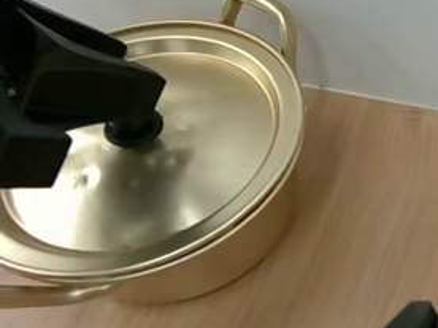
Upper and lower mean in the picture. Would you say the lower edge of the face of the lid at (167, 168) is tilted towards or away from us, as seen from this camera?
Towards.

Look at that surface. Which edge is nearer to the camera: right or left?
Right.

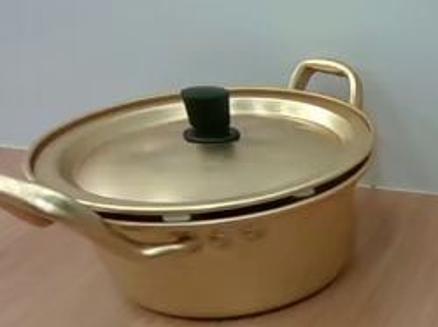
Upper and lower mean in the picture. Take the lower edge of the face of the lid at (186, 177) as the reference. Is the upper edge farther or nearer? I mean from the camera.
Farther.

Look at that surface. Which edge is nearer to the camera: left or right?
Right.

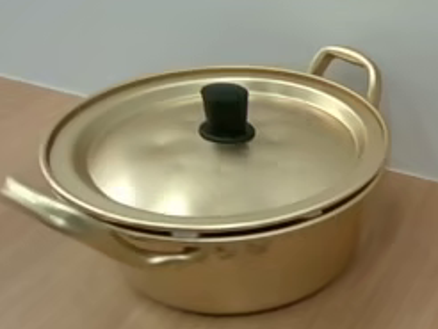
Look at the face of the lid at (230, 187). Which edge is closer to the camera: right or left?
Right.

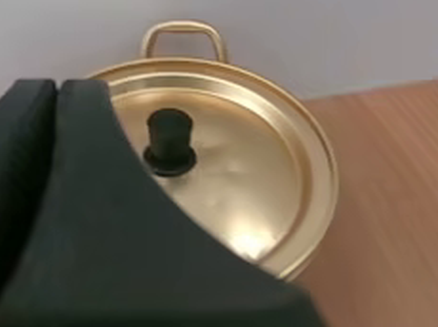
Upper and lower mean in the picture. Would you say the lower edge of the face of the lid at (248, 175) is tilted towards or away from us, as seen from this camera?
Towards.

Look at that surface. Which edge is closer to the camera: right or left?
Left.

